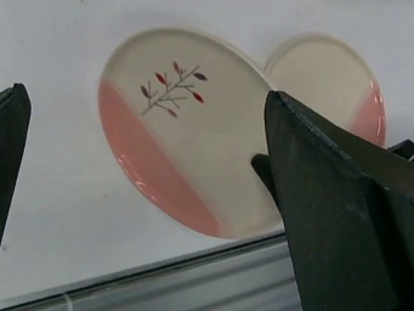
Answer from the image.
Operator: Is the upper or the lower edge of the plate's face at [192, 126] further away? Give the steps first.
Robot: Normal (right, down, forward): x=-0.45, y=0.49, z=-0.75
Result: lower
